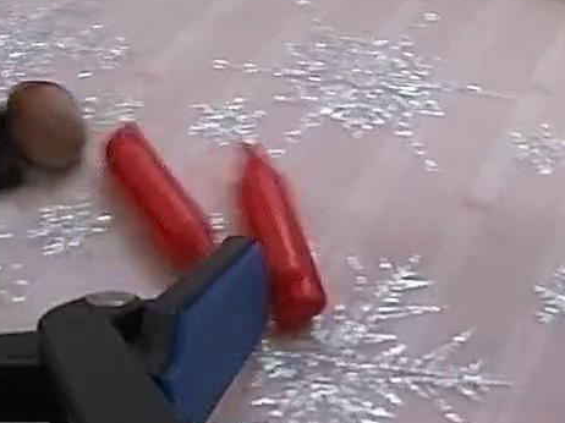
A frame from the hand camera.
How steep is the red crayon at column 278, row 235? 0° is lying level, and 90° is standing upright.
2°.
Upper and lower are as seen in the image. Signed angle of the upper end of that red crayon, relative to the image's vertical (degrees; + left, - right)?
20
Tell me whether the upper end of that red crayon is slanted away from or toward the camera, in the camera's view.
Away from the camera.
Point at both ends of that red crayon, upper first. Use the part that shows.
column 247, row 145 and column 310, row 325
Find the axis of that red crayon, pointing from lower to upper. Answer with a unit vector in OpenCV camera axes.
x=-0.26, y=-0.73, z=0.63
